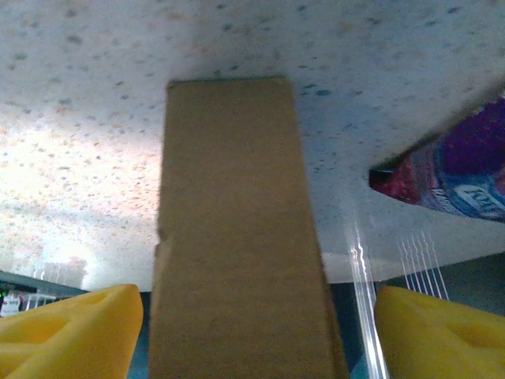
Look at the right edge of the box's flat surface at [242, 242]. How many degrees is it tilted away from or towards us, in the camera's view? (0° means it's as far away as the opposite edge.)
Towards us by 3 deg
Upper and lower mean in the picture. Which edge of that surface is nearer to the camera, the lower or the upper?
The lower edge
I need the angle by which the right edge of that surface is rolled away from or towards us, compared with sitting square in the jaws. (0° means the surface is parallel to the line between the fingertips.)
0 deg
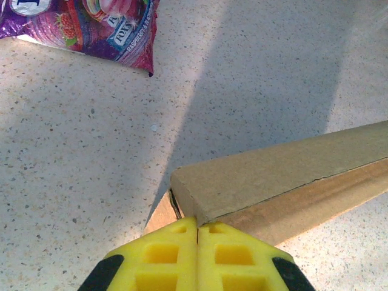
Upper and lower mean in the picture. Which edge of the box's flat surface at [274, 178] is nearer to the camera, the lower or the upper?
The lower edge
